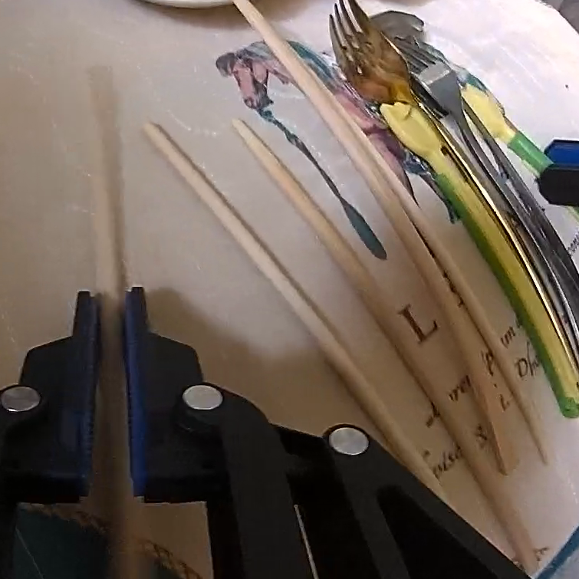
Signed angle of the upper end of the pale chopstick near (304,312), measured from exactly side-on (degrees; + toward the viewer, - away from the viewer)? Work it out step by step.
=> Ends: upper (148,123); lower (444,505)
Axis, lower to upper (right, down, forward): (-0.63, -0.77, 0.09)
Result: -2
